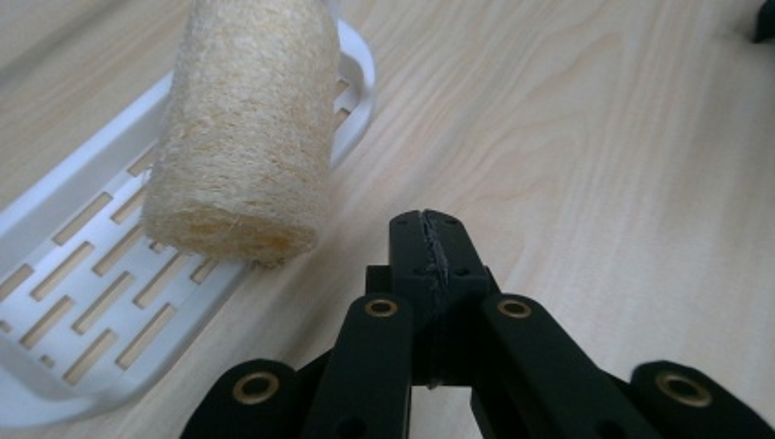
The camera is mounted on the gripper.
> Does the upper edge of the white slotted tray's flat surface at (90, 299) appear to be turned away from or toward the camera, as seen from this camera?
Away.
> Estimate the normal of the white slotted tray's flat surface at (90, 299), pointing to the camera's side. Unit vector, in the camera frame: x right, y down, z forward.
[0.10, -0.35, -0.93]
